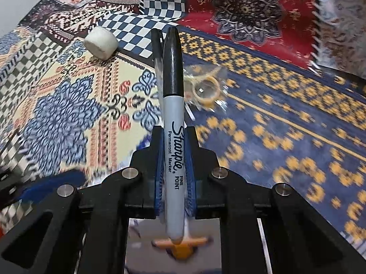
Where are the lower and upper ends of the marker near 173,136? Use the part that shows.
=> 175,244 and 171,26
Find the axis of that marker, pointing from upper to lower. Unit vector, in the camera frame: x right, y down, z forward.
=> x=0.03, y=1.00, z=-0.06
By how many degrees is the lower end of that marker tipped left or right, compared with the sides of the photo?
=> 1 deg right
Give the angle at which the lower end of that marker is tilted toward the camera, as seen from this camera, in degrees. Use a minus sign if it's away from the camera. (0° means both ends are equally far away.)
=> 5
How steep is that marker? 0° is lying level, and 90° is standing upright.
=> 17 deg
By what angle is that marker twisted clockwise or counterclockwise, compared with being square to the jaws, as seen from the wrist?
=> 1 deg counterclockwise
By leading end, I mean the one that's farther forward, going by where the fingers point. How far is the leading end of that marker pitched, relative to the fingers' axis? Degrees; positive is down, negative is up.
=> -56
